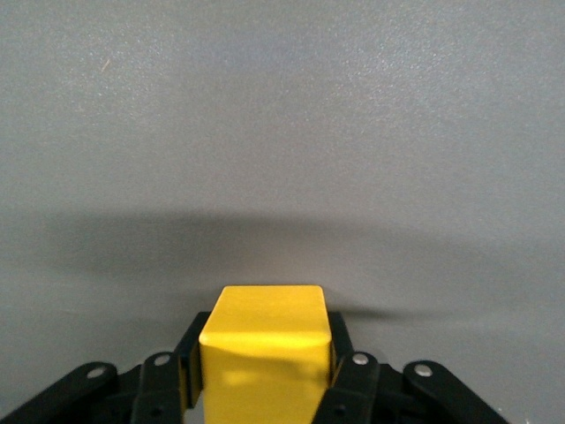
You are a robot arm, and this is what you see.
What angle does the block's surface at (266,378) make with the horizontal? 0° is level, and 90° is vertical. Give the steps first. Normal (right, down, forward): x=-0.01, y=0.17, z=-0.99
Up: x=-0.03, y=0.15, z=-0.99
Result: 2 degrees.
